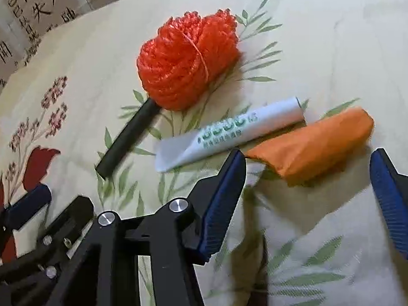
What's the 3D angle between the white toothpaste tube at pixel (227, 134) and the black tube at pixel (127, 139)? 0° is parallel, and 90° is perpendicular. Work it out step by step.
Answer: Ends: right (302, 105); left (152, 161)
Axis, left to right (right, down, forward): (0.83, -0.29, -0.48)
Other ends: upper (156, 103); lower (100, 176)
Other axis, lower to upper: (0.58, -0.79, 0.19)
Result: 52 degrees.
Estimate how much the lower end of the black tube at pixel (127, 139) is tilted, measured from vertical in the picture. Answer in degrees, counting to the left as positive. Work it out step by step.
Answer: Ends: lower (100, 176); upper (156, 103)
Result: 37
